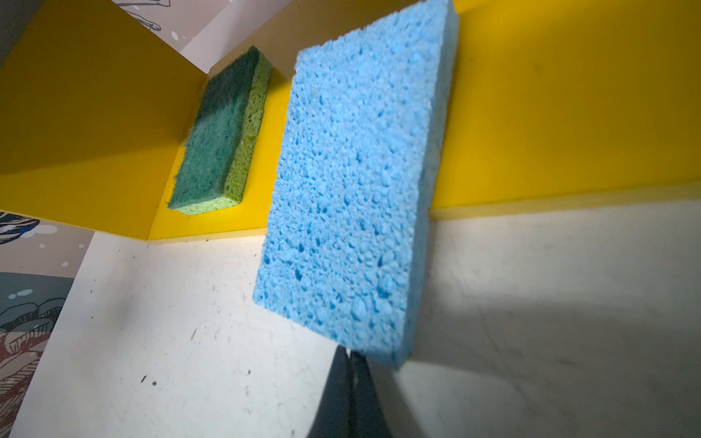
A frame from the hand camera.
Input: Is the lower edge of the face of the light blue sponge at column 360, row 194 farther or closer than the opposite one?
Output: closer
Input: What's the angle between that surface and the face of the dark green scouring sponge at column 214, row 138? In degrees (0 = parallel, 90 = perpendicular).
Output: 6 degrees
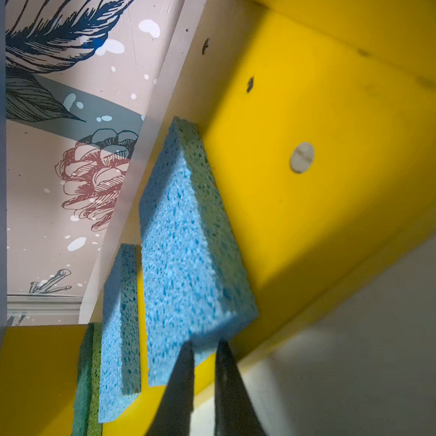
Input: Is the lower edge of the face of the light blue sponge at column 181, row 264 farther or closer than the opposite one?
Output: closer
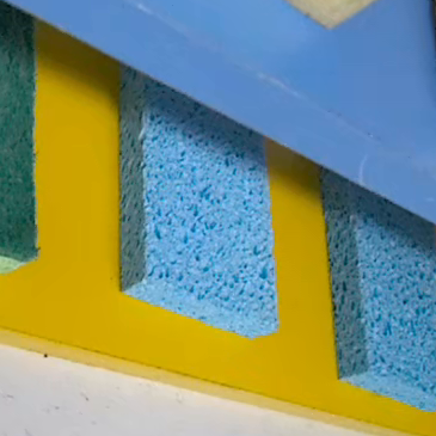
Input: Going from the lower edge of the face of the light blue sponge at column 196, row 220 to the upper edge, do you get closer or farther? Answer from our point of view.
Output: farther
